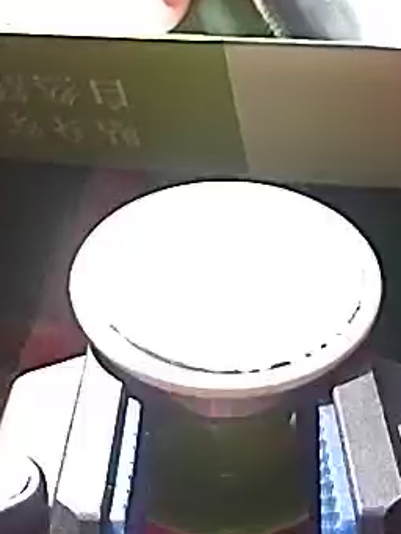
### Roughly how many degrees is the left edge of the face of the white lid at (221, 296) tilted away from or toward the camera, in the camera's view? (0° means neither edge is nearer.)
away by 5°

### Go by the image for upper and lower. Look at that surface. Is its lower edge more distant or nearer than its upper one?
nearer

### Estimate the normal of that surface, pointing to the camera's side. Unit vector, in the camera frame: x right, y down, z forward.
(-0.08, -0.68, -0.73)

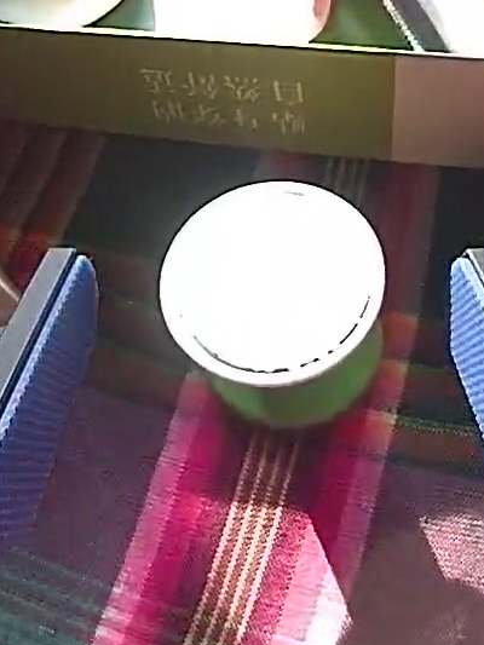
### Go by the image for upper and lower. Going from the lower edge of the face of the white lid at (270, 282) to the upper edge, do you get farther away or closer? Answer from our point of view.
farther away

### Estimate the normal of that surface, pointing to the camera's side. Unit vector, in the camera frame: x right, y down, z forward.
(-0.15, -0.37, -0.91)

